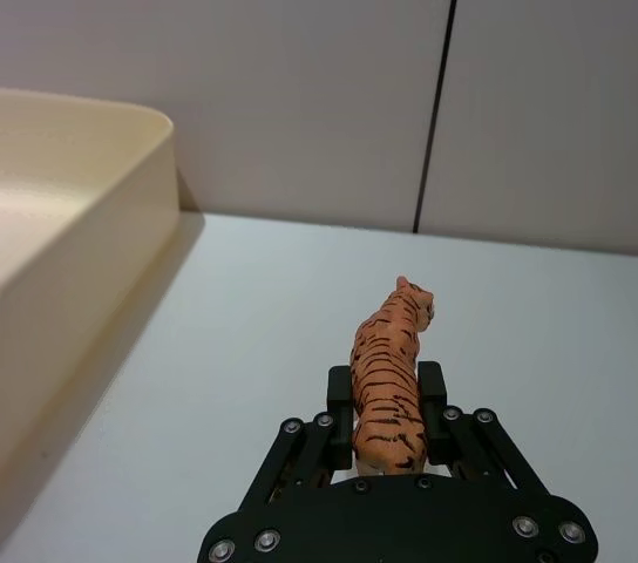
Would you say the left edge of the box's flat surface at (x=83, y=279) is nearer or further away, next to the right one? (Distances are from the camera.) nearer
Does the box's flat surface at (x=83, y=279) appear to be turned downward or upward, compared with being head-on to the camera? down
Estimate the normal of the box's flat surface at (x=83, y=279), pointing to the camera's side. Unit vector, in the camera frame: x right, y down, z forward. (0.98, 0.19, -0.01)
